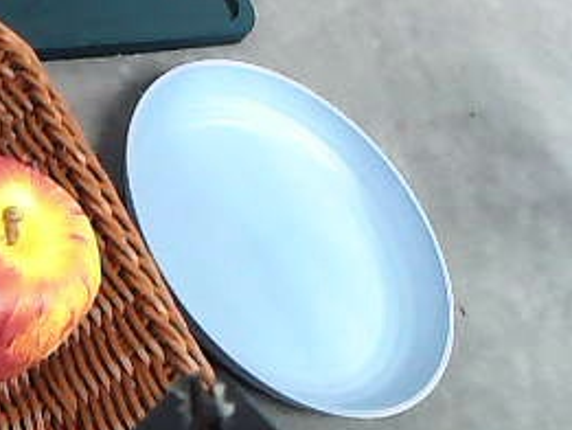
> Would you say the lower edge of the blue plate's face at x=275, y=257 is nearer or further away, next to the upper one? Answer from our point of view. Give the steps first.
Normal (right, down, forward): (0.60, -0.51, -0.62)
Result: nearer
